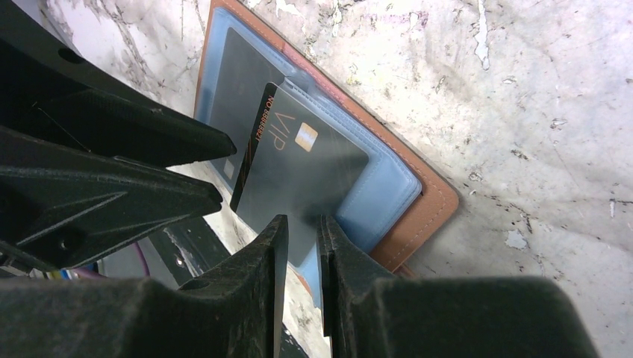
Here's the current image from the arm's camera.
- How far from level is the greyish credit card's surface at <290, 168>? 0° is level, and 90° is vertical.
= 5°
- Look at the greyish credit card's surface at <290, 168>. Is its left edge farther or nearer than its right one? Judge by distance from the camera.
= farther
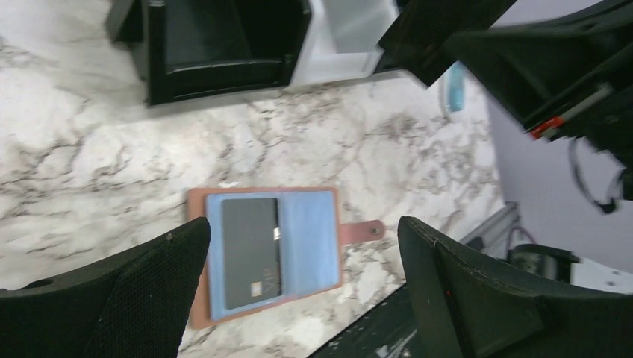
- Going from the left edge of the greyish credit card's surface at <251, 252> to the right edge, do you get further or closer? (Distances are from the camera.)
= further
